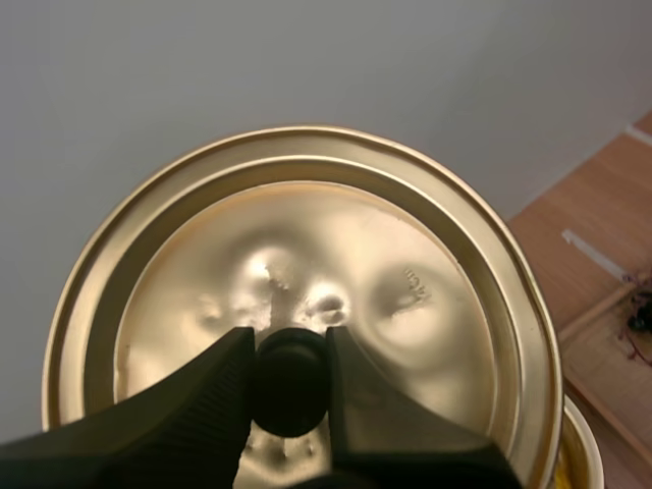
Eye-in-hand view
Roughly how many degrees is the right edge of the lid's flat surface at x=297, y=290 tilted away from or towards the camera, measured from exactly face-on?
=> 8° towards.
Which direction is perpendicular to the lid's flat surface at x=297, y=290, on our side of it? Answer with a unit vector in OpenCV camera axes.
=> (-0.08, -0.13, -0.99)
